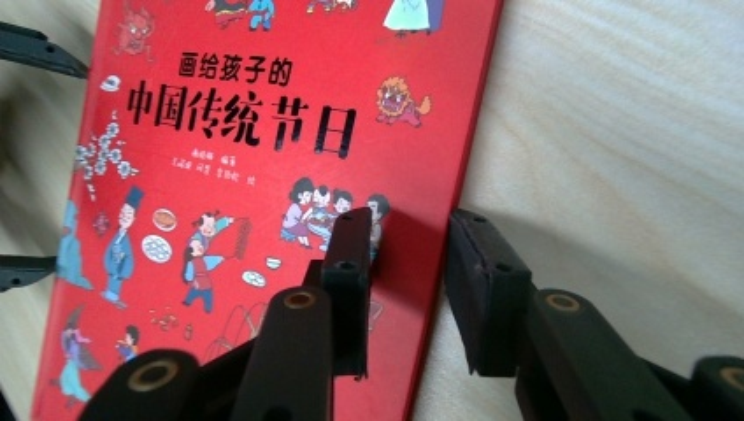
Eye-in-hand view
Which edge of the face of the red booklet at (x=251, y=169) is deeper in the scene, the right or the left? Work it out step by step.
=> Normal (right, down, forward): x=-0.37, y=-0.02, z=-0.93
Result: Left
